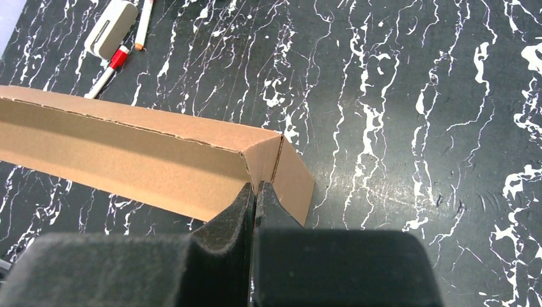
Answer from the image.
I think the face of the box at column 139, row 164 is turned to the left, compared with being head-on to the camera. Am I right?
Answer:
Yes
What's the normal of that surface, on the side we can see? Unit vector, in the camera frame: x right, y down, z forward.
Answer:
[-0.24, 0.00, -0.97]
